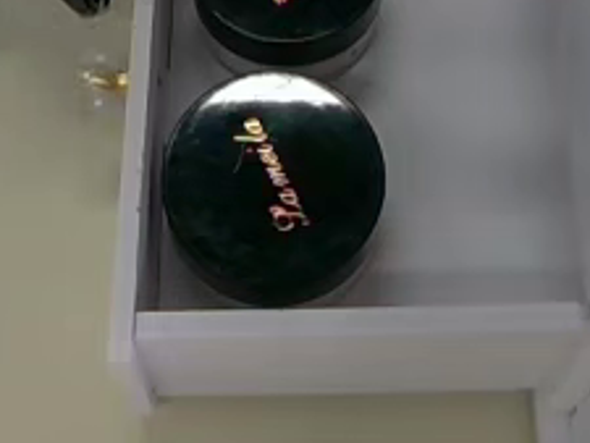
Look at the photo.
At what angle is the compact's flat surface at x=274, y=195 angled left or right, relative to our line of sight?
1 deg right.
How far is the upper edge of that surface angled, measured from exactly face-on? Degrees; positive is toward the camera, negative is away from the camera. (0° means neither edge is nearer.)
-17
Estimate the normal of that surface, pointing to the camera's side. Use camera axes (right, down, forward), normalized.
[0.03, -0.28, -0.96]
